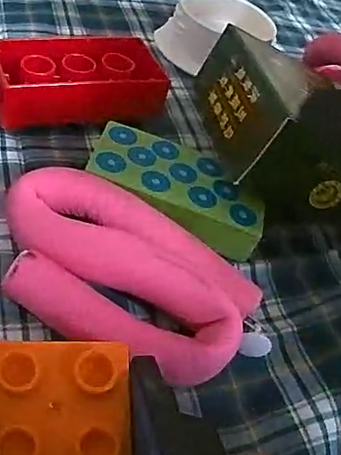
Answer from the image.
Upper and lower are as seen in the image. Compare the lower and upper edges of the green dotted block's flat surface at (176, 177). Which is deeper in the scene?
Upper.

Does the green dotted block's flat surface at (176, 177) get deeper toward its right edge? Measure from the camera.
Yes.

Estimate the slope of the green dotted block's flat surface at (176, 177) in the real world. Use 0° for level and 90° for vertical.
1 deg.

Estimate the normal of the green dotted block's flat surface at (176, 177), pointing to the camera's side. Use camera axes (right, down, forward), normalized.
x=0.28, y=-0.64, z=-0.72

